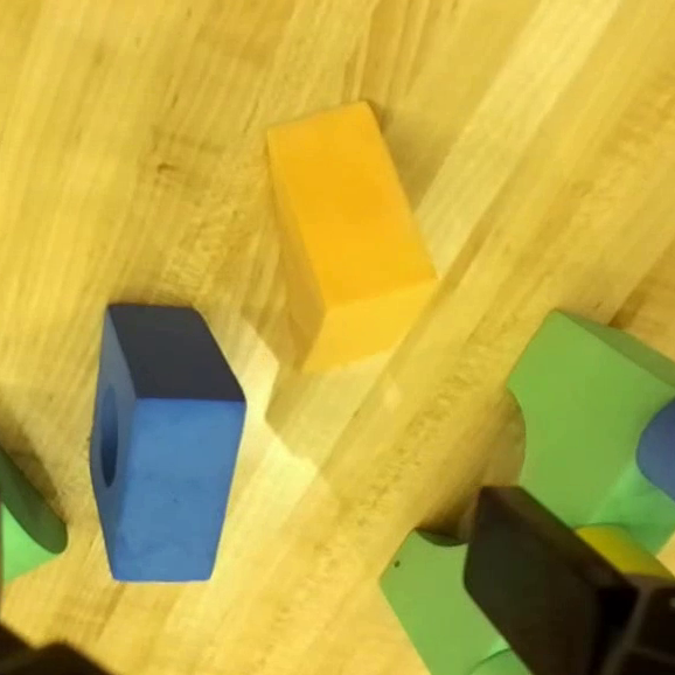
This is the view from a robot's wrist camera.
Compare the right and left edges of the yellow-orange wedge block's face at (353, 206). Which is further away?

the right edge

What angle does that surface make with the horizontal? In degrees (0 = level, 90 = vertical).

47°

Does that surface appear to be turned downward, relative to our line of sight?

nope

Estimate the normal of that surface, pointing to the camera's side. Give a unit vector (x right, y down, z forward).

(0.12, -0.36, -0.93)

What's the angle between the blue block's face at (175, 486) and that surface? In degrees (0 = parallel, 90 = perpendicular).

48°

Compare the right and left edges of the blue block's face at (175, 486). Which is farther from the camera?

the right edge

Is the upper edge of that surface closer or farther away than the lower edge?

closer

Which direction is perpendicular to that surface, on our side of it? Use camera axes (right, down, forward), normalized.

(0.31, 0.44, -0.84)

